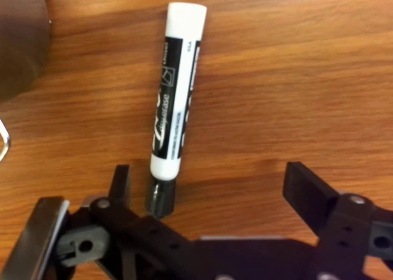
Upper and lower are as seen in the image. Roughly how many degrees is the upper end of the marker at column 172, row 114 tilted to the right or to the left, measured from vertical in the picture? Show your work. Ends: upper column 188, row 3; lower column 158, row 217
Result: 8 deg right
